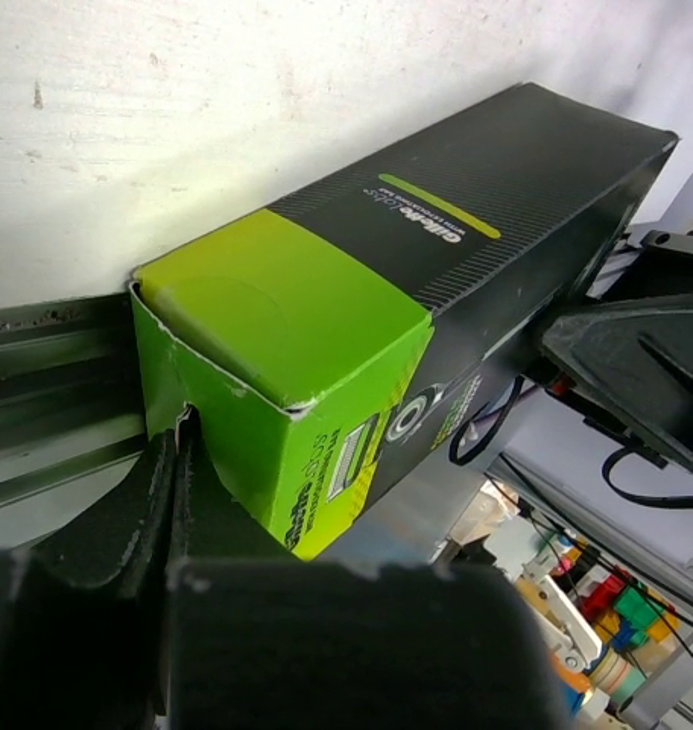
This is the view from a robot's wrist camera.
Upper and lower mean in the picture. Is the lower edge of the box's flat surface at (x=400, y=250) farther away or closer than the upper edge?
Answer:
closer
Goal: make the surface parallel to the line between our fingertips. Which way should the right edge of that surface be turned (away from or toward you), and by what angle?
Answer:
turn it 4 degrees toward me
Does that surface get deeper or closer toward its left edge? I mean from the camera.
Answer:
closer
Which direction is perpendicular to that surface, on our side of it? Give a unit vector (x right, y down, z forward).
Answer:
(0.25, -0.65, -0.72)
